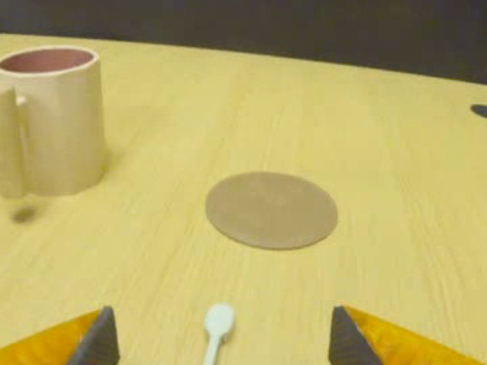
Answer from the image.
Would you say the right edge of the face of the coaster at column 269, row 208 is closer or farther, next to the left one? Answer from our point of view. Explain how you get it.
Normal (right, down, forward): (0.07, -0.83, -0.55)
Result: Farther

